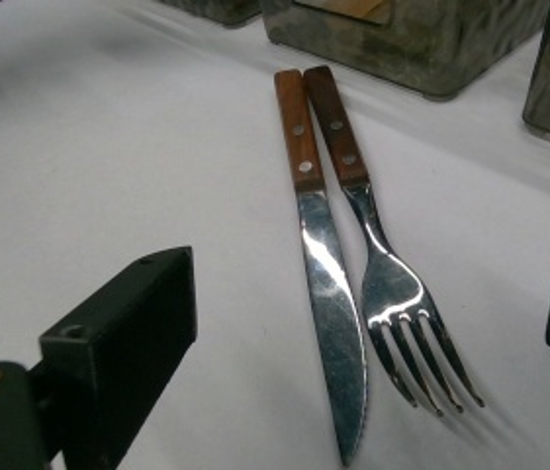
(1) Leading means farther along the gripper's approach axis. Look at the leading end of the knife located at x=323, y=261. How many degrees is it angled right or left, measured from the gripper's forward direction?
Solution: 11 degrees left
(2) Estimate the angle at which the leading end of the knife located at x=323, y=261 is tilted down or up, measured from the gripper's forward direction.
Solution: 33 degrees up
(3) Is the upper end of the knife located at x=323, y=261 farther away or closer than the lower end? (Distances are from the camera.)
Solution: farther away
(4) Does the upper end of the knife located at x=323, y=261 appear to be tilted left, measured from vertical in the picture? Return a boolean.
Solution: true
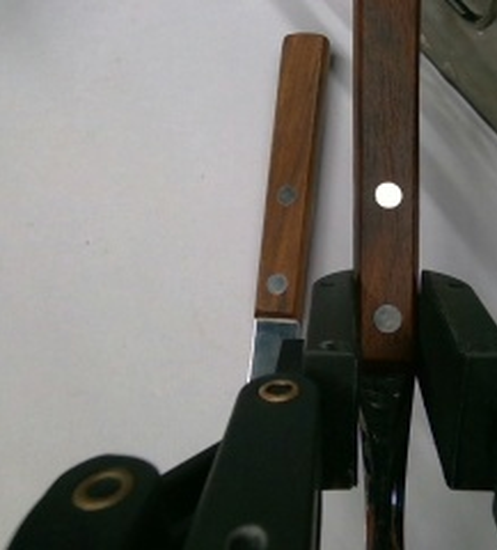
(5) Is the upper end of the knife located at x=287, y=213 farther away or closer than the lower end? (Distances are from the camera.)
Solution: farther away
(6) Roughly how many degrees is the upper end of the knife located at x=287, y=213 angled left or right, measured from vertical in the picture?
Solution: 6 degrees right
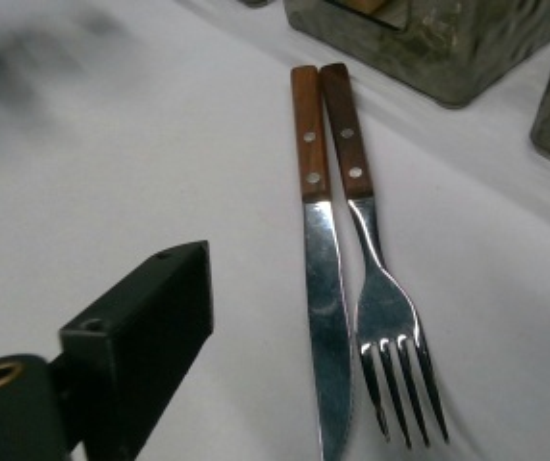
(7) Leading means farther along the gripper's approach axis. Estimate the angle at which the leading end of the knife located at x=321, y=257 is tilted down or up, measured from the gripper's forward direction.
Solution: 39 degrees up
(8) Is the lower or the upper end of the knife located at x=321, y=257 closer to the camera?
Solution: lower
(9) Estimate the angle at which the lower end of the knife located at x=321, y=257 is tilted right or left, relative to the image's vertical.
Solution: 6 degrees right
